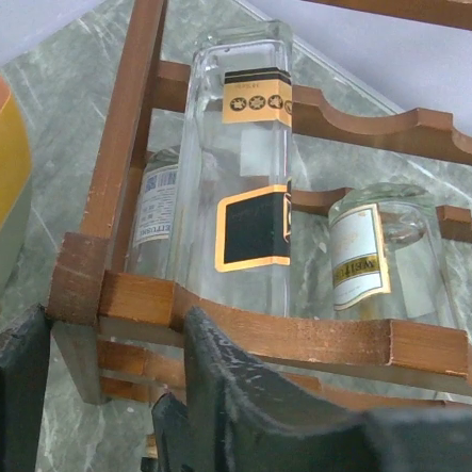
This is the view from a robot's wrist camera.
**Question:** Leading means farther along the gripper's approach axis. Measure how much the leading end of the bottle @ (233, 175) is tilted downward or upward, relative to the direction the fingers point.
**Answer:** Upward by 16 deg.

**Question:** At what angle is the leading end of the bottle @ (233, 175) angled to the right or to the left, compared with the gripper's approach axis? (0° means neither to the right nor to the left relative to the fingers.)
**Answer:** To the right by 6 deg.

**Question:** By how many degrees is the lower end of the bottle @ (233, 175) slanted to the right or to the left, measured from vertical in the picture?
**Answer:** To the left by 2 deg.

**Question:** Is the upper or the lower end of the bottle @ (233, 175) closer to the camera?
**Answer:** The lower end.

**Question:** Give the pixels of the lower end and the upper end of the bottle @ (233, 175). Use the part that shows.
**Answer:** (228, 312) and (238, 23)

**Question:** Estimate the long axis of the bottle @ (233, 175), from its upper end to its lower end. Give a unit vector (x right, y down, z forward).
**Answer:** x=-0.02, y=0.89, z=-0.45

